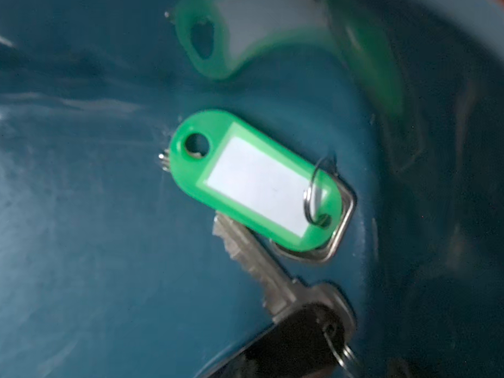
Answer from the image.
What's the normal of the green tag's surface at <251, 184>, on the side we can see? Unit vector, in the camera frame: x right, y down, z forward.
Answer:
[0.08, 0.21, -0.98]
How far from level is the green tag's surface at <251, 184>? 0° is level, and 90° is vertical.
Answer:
5°.
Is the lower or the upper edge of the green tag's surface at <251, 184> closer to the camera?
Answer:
Upper.
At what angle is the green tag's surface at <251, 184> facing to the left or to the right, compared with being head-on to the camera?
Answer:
5° right.
